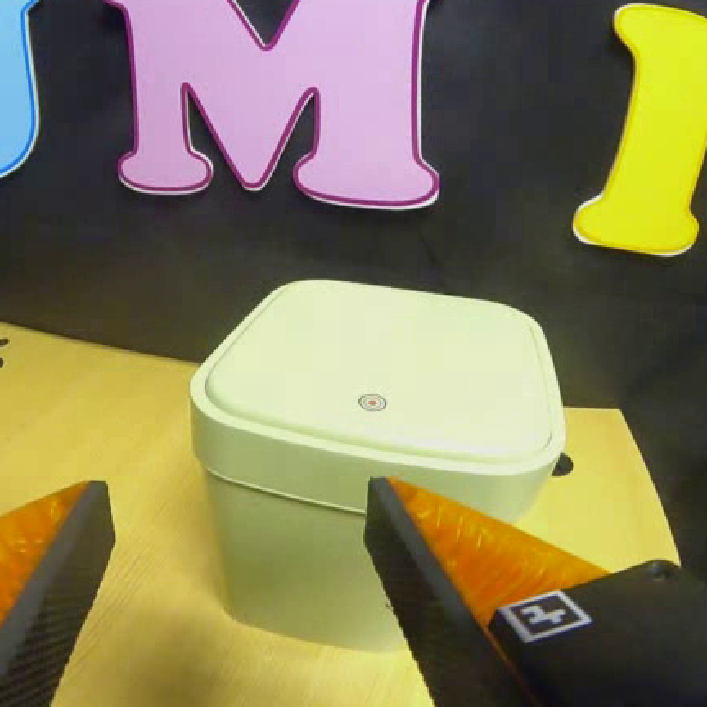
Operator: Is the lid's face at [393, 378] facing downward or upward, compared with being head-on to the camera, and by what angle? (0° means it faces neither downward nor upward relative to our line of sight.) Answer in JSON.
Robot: {"direction": "up", "degrees": 55}
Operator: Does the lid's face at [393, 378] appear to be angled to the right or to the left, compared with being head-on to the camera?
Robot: right
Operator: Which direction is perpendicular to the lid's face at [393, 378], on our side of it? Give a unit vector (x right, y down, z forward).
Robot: (0.09, -0.84, -0.53)
